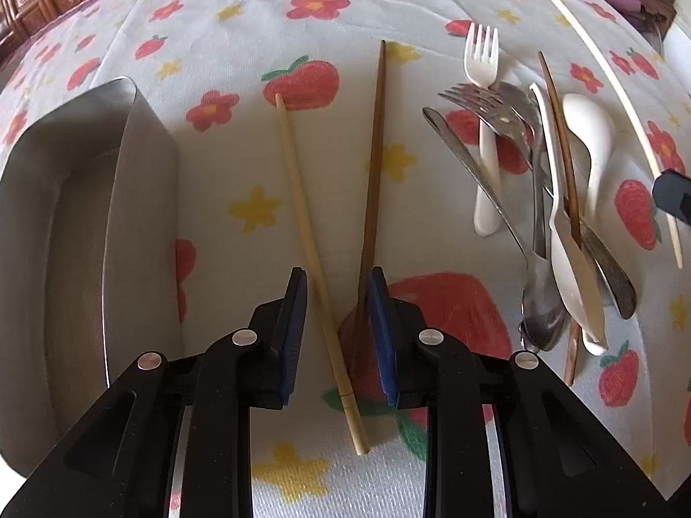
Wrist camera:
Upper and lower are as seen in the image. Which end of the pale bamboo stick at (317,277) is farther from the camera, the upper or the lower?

the upper end

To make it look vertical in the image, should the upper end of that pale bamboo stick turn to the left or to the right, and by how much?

turn it 13 deg to the right

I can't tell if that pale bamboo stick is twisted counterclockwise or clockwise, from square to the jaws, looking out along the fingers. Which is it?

counterclockwise

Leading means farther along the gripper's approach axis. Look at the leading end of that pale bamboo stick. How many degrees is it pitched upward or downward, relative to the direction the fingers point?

46 deg upward

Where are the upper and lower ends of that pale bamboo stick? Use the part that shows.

(278,94) and (363,455)

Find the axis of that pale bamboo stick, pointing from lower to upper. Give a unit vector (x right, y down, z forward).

(-0.25, -0.93, 0.28)

